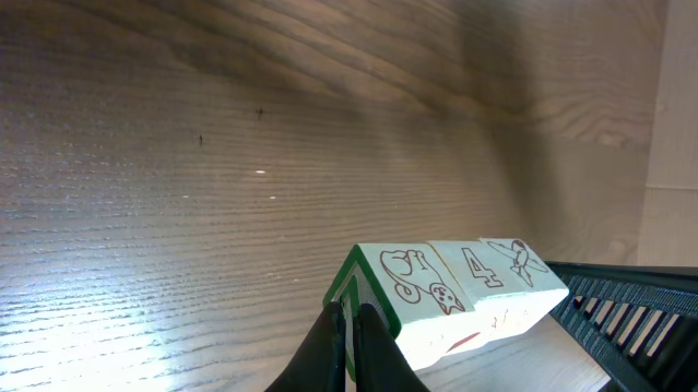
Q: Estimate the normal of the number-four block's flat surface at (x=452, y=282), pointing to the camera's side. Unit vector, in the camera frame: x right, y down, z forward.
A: (0.35, -0.76, -0.54)
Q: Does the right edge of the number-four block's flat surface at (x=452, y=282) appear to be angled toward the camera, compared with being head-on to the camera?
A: No.
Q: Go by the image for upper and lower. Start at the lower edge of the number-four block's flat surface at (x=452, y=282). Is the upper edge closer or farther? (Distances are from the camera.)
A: Farther.
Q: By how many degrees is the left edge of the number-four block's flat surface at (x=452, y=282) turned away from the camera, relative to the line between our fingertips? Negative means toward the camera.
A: -20
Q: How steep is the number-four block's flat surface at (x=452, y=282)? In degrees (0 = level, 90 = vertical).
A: 56°.
